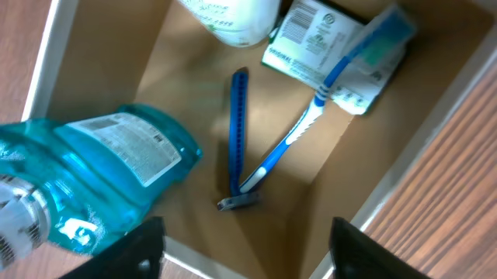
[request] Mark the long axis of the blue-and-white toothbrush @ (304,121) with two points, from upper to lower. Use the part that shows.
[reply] (397,5) and (226,216)
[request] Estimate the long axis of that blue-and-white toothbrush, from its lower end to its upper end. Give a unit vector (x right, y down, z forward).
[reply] [0.50, -0.71, -0.50]
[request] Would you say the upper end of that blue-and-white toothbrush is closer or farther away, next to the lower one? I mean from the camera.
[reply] Closer.
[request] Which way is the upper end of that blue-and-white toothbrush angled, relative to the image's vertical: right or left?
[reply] Right.
